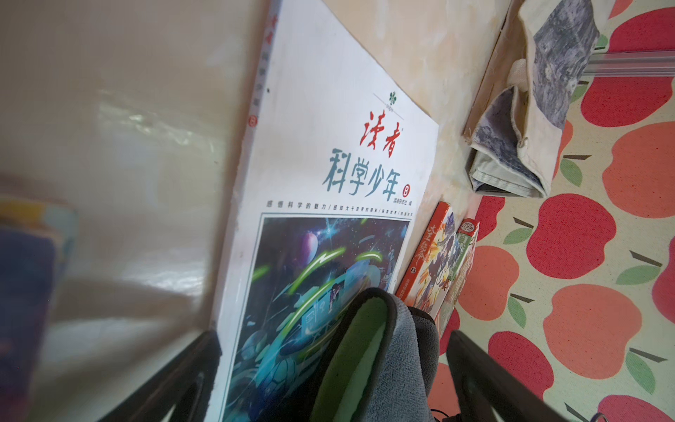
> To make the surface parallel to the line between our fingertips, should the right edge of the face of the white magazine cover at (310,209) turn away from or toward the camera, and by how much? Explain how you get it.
Normal (right, down, forward): x=0.75, y=0.29, z=-0.60
Line between the fingertips: x=1.00, y=0.00, z=0.02
Result: Turn it 47 degrees toward the camera.
